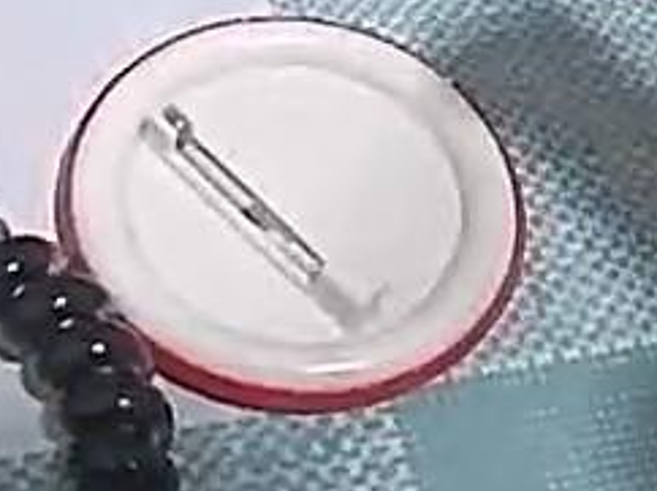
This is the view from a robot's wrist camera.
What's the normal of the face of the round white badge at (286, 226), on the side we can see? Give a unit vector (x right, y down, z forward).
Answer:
x=0.14, y=-0.55, z=-0.82
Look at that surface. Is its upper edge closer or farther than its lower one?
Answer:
farther
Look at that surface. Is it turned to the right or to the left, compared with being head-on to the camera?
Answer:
right
